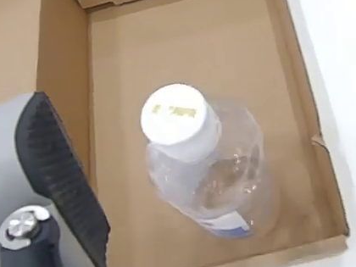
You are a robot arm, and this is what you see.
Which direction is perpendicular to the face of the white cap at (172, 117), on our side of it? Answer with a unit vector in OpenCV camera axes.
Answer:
[-0.36, -0.34, -0.87]
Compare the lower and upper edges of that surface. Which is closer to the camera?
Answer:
The lower edge.
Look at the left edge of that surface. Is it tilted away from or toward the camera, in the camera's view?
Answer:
Away from the camera.
